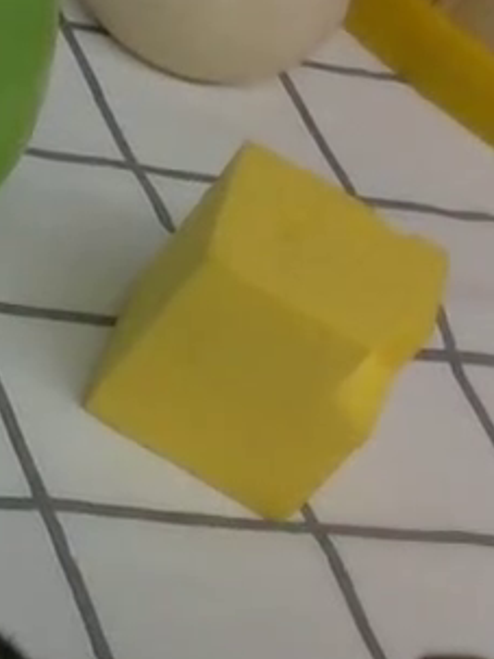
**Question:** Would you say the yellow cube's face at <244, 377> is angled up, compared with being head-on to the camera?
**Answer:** No.

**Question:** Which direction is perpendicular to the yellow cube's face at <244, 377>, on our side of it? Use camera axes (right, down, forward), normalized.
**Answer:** x=-0.13, y=0.52, z=-0.84

